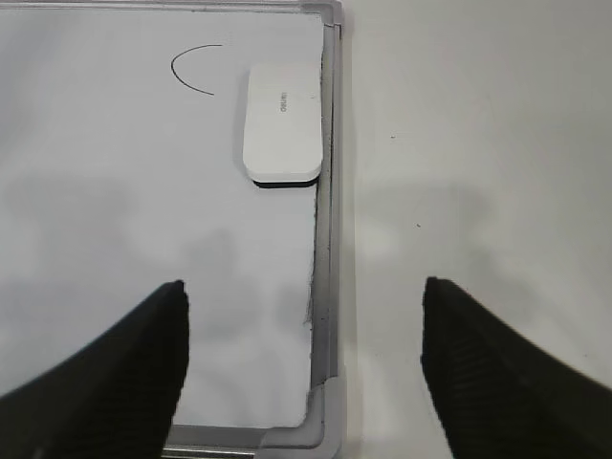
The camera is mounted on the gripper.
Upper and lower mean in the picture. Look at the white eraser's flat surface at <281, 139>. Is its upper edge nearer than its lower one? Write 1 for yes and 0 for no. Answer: 0
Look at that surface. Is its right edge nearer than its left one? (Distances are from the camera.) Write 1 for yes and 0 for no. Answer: 1
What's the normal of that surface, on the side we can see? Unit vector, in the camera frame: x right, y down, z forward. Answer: [-0.12, -0.59, -0.80]
